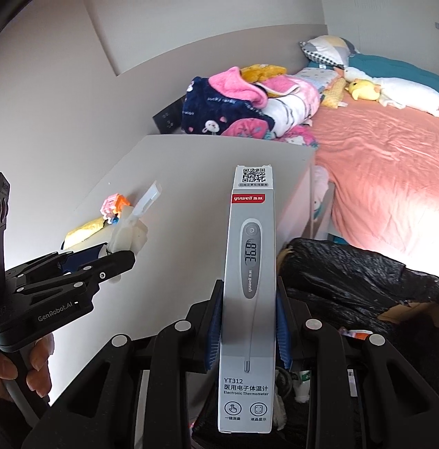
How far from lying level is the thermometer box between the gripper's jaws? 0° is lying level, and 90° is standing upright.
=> 9°
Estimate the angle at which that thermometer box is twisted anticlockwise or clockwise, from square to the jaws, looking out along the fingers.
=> clockwise by 2°
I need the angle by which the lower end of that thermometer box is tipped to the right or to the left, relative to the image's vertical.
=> left by 2°
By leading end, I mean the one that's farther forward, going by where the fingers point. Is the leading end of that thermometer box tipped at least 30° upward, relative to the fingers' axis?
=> yes
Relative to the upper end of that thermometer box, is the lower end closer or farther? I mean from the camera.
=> closer
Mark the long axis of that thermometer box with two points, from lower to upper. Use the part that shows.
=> (244, 433) and (253, 165)
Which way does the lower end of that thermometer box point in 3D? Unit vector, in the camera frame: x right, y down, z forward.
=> (-0.09, 0.89, -0.45)
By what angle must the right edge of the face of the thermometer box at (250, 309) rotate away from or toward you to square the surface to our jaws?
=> turn it away from me by 4°
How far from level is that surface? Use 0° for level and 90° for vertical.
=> 12°
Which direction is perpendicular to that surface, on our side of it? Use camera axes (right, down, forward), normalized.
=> (-0.19, -0.46, -0.87)
